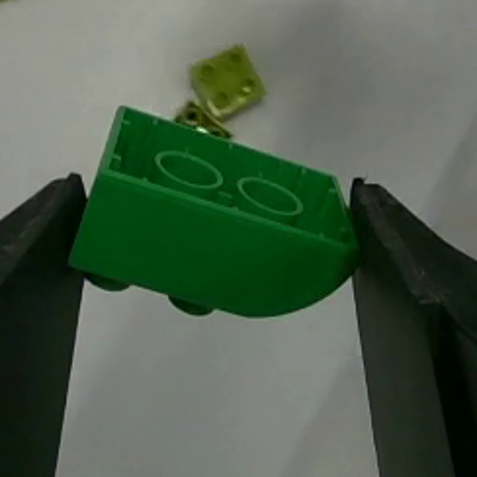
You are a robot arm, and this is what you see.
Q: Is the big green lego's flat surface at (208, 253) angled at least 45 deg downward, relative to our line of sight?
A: no
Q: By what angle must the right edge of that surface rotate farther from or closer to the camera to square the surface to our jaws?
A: 0 deg
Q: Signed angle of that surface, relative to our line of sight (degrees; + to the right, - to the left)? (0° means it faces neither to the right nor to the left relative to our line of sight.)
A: -3
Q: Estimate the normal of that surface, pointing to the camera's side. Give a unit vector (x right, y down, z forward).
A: [-0.01, 0.57, -0.82]
